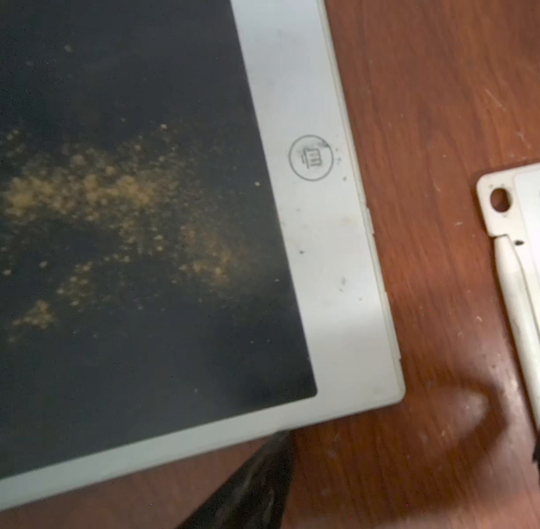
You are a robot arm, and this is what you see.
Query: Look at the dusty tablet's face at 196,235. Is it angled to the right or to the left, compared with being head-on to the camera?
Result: to the left
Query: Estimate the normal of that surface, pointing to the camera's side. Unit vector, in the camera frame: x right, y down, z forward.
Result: [-0.33, -0.01, -0.94]
